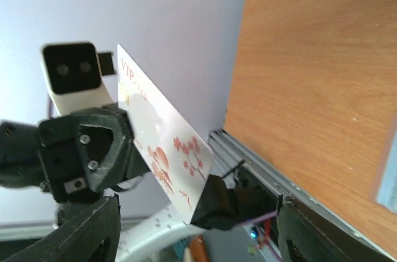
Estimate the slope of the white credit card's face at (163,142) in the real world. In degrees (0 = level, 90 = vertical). 23°
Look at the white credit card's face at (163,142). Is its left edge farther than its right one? Yes
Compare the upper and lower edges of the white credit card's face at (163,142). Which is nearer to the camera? Upper
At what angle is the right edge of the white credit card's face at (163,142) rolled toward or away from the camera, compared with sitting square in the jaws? 53° toward
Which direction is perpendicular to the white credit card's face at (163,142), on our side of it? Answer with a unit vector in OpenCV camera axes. (-0.80, 0.26, -0.54)
